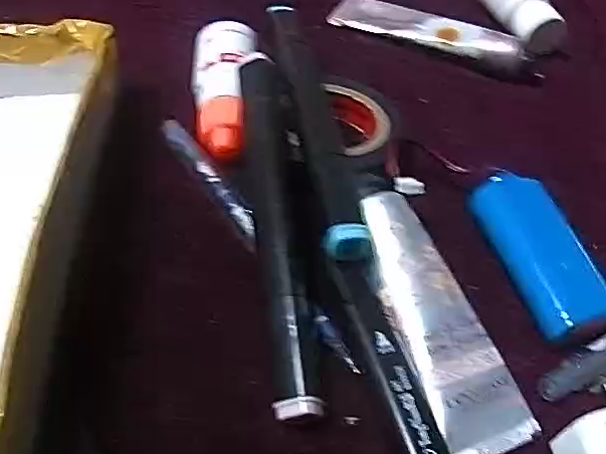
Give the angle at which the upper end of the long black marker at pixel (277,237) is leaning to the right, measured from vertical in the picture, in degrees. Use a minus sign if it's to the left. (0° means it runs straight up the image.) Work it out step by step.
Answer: Ends: upper (251,55); lower (301,421)
Result: -8
